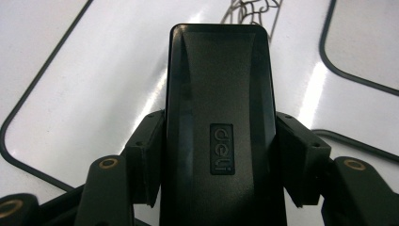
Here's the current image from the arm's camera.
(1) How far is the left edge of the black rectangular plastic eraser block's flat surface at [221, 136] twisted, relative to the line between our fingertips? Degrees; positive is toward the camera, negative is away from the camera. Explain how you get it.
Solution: Normal (right, down, forward): x=0.03, y=-0.31, z=-0.95
Line between the fingertips: x=1.00, y=0.01, z=0.00
Result: 2
